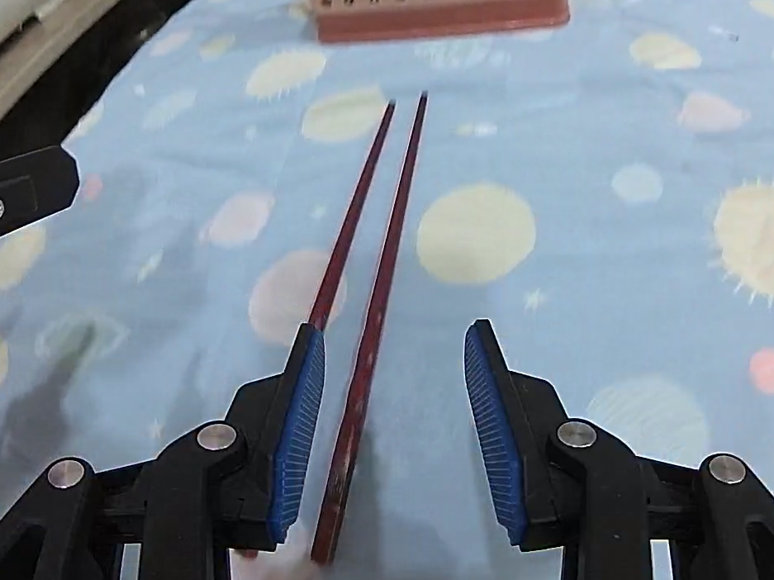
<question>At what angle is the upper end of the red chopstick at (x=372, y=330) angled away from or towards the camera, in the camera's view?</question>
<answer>32° away</answer>
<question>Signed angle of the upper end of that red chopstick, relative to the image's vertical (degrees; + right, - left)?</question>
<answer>12</answer>
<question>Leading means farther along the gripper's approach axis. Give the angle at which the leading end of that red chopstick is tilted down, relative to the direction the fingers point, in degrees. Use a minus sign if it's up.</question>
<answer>-37</answer>
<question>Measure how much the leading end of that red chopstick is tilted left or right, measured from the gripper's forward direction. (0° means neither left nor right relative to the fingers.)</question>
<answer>12° right</answer>
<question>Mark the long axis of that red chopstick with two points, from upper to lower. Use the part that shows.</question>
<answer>(x=424, y=93) and (x=321, y=564)</answer>
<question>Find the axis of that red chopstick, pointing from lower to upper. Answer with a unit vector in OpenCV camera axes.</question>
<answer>(0.18, -0.85, 0.49)</answer>
